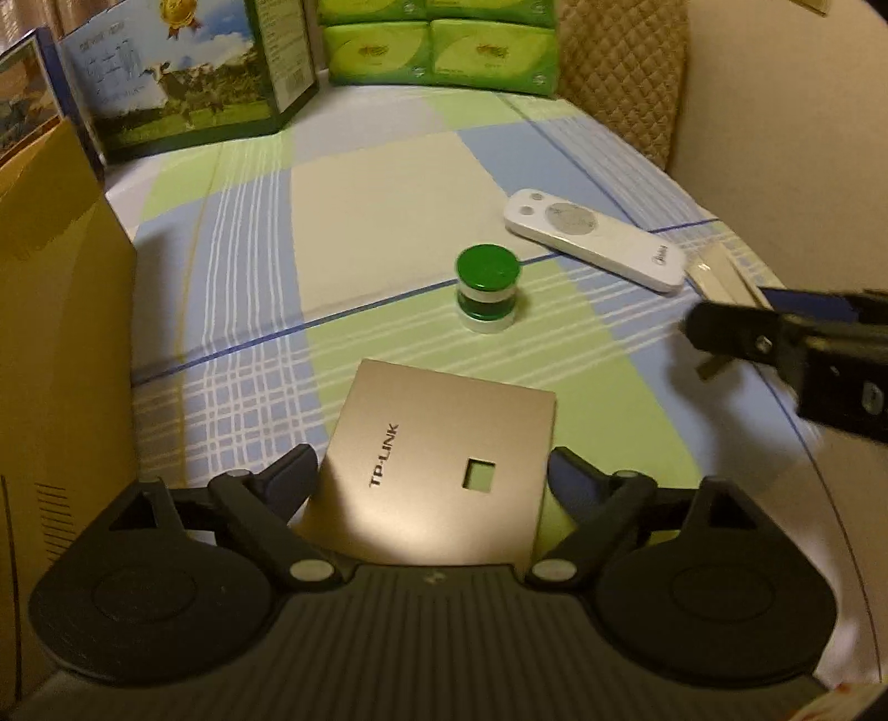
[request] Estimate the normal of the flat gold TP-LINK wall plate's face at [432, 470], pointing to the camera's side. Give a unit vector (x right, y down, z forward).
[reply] [-0.03, -0.55, -0.84]
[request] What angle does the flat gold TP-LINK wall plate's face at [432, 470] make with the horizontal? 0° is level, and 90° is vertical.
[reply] 1 degree
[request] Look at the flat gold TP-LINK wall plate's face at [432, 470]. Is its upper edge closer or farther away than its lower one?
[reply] Farther away
